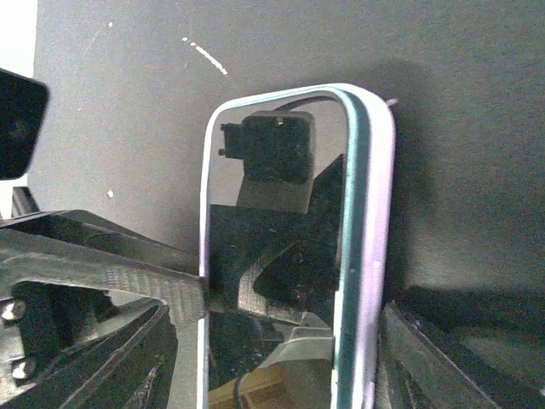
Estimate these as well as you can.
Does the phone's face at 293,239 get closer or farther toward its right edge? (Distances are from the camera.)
Closer.
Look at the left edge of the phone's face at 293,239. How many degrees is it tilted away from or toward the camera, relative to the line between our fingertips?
Away by 44 degrees.
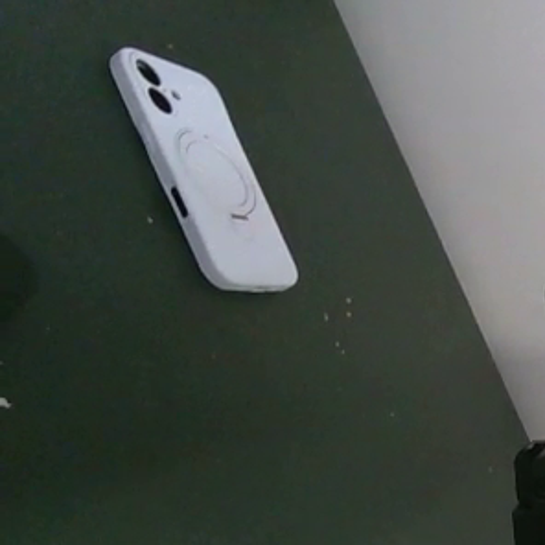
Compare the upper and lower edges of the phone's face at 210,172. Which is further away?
Upper.
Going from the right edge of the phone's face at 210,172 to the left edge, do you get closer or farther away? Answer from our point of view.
Closer.
